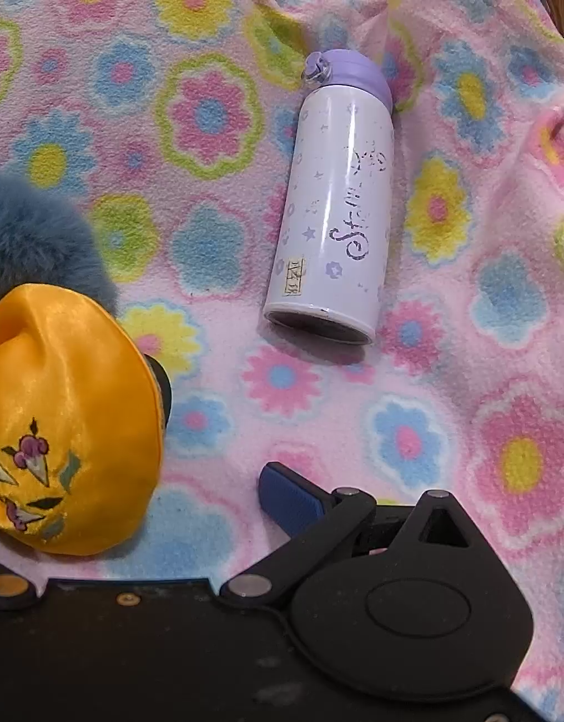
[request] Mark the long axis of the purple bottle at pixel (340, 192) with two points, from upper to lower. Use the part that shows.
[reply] (347, 49) and (315, 335)
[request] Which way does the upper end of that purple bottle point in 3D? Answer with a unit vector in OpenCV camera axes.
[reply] x=0.25, y=-0.96, z=0.13
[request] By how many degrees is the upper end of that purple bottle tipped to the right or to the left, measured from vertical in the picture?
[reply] Right by 6°
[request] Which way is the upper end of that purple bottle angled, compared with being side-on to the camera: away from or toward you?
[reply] Away
